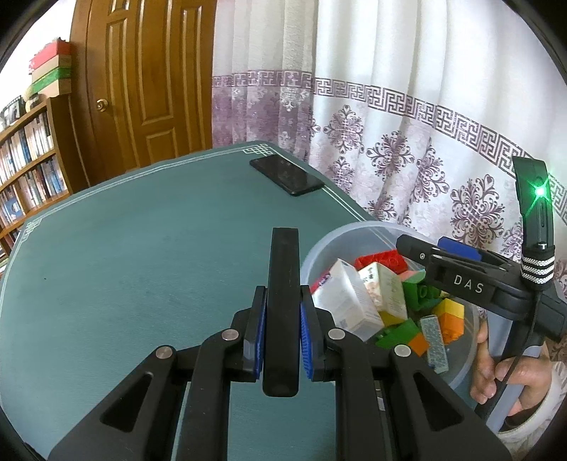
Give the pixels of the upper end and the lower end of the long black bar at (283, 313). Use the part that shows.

(284, 228) and (281, 397)

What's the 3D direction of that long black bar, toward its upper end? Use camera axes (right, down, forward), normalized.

x=0.01, y=-0.74, z=0.68

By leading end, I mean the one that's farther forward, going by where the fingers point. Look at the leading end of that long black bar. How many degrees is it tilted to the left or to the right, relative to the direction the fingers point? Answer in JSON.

{"direction": "right", "degrees": 2}

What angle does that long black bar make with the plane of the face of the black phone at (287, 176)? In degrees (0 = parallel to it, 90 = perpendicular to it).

6 degrees.

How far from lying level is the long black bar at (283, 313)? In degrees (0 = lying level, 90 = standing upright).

6 degrees.

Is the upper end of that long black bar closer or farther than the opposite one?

Farther.

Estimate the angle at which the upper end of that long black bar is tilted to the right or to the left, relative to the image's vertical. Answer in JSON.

{"direction": "right", "degrees": 1}

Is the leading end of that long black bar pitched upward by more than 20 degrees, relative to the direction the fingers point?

Yes.

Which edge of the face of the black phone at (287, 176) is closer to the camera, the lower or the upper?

The lower edge.

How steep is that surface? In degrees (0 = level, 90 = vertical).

1 degree.

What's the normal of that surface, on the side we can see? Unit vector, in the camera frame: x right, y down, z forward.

x=0.05, y=-0.75, z=-0.66

